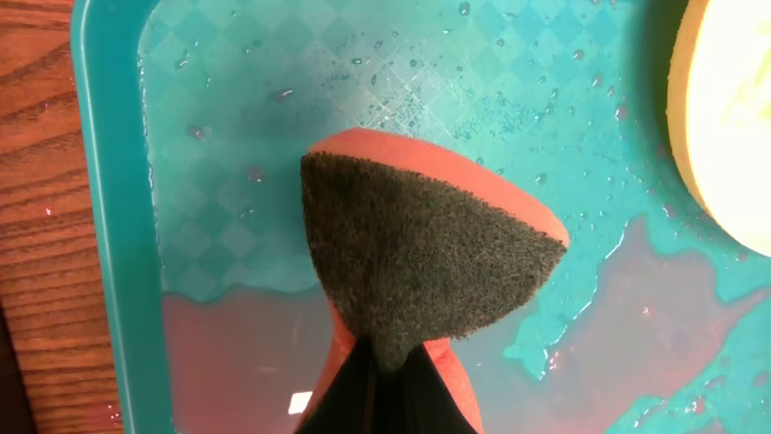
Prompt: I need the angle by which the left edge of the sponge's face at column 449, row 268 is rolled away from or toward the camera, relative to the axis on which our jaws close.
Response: 7° toward.

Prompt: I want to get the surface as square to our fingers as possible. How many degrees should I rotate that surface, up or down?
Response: Turn it 17° down.

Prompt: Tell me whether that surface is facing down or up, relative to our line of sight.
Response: Down.

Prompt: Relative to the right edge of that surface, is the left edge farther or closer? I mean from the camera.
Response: Closer.

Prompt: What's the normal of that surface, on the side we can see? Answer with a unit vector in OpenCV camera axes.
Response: (0.12, 0.16, -0.98)

